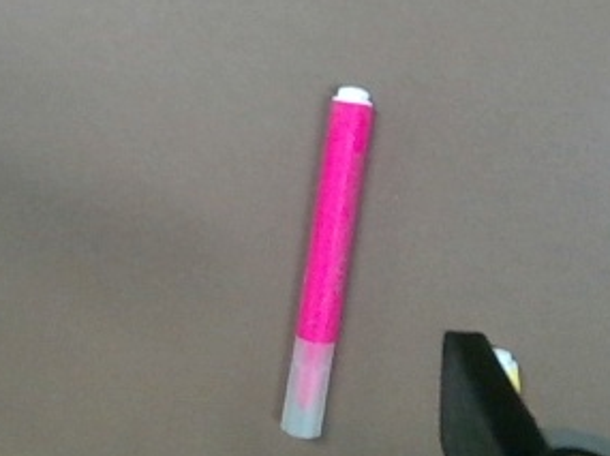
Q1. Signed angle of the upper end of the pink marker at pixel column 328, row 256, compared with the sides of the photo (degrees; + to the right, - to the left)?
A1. 10

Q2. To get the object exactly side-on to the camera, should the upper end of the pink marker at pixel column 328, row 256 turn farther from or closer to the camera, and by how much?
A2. Turn it farther from the camera by 10°

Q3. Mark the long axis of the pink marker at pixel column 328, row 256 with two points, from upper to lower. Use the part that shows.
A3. column 357, row 87 and column 297, row 438

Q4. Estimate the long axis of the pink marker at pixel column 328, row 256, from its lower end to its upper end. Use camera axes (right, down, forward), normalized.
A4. [0.17, -0.98, -0.13]

